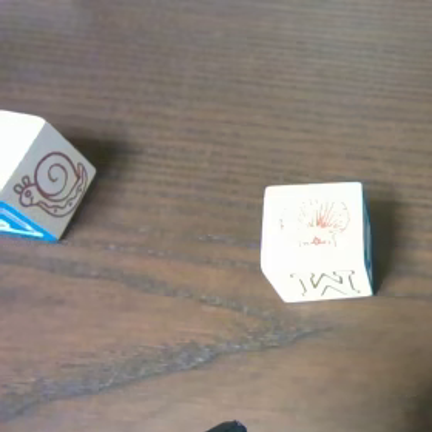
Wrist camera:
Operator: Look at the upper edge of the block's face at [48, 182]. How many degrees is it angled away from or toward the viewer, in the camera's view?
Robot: toward by 10 degrees
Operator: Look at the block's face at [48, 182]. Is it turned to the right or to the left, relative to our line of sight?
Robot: right
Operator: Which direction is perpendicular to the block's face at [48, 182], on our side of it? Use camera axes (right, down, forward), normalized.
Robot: x=0.90, y=0.14, z=-0.42
